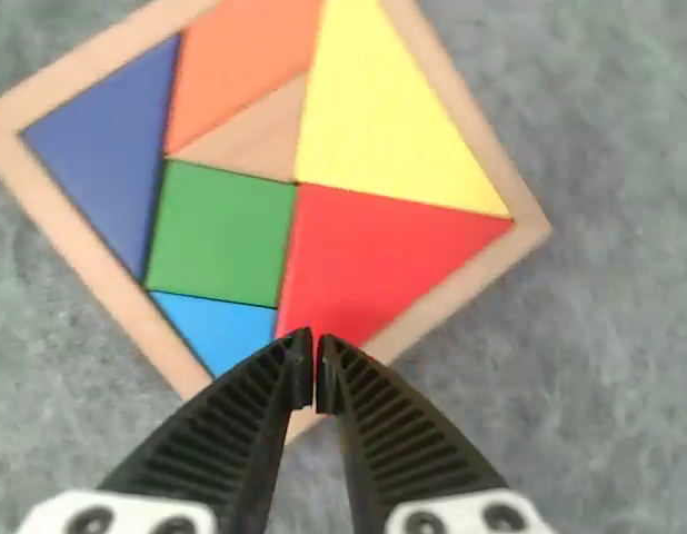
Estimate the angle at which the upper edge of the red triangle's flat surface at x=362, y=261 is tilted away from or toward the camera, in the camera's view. 0°.
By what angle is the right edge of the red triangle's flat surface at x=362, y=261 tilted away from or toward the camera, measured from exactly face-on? Away from the camera by 13°.
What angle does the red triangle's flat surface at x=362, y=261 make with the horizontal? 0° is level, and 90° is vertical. 0°.
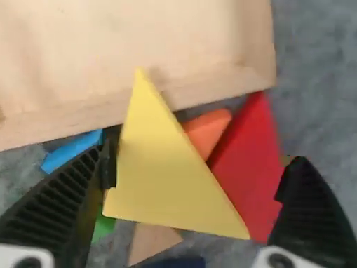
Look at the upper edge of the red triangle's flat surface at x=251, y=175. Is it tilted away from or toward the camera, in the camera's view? Toward the camera.
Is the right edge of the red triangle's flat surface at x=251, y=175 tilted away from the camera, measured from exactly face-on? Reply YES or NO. YES
